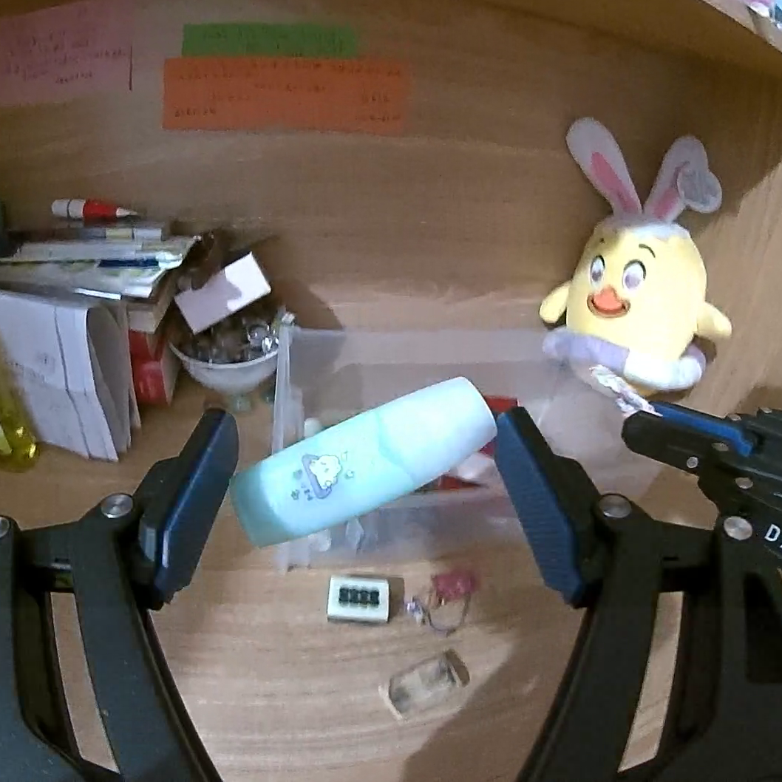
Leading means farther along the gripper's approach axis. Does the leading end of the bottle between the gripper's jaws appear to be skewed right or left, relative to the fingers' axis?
right
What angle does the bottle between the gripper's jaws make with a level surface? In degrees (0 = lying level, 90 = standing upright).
18 degrees
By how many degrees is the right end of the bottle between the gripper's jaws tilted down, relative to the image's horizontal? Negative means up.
-25
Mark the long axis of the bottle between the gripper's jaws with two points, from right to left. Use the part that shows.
(486, 401) and (238, 517)
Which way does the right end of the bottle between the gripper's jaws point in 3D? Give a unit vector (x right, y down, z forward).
x=0.89, y=-0.42, z=0.17
